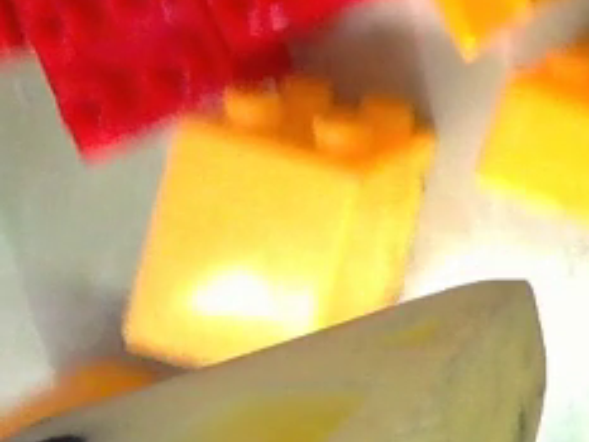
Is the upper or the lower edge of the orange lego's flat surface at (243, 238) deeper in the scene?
the lower edge
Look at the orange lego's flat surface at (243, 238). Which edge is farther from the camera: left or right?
the left edge
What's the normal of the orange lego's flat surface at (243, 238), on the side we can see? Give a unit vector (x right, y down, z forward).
x=-0.48, y=0.25, z=-0.84
